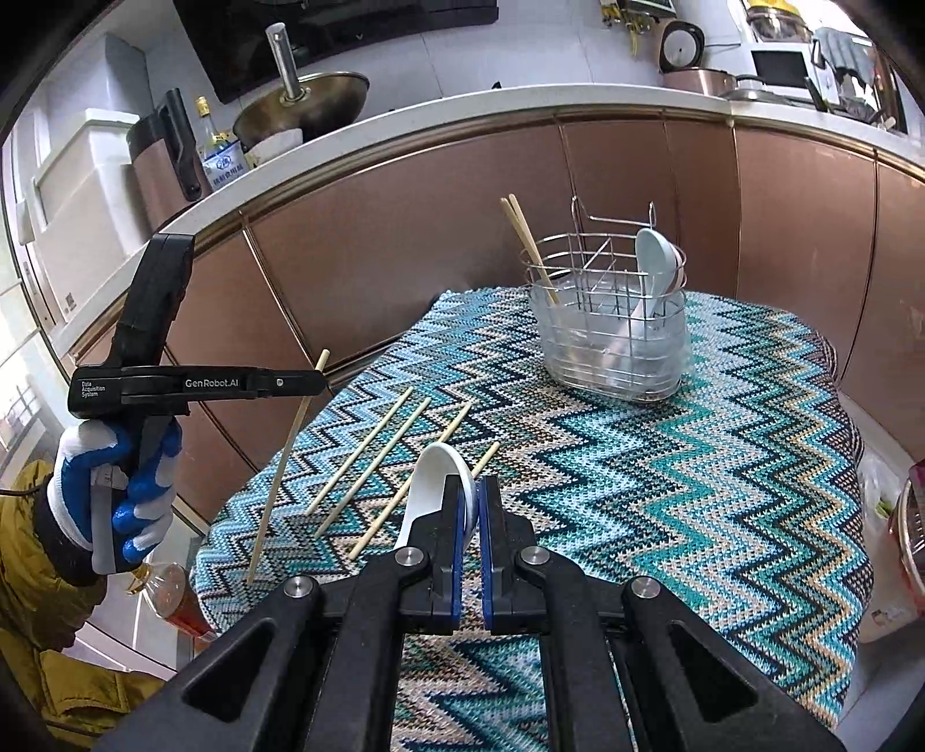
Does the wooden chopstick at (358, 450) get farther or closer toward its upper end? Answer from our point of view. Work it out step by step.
Ends: upper (413, 387); lower (305, 514)
Axis, lower to upper (right, down, forward): [0.49, -0.61, 0.63]
Result: Farther.
